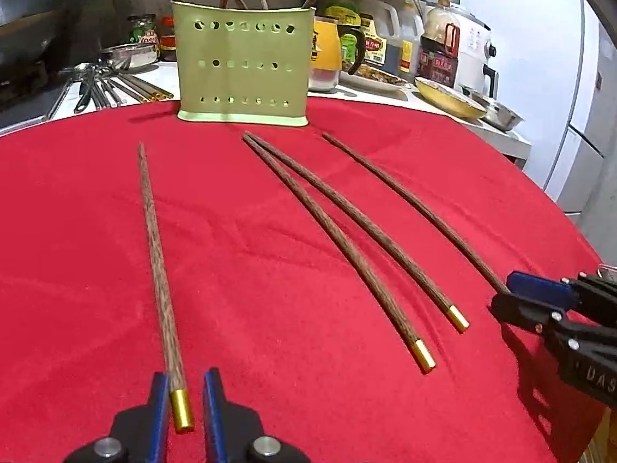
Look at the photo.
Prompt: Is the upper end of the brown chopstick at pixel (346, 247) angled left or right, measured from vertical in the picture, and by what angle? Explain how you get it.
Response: Ends: upper (244, 135); lower (430, 371)
Result: 38° left

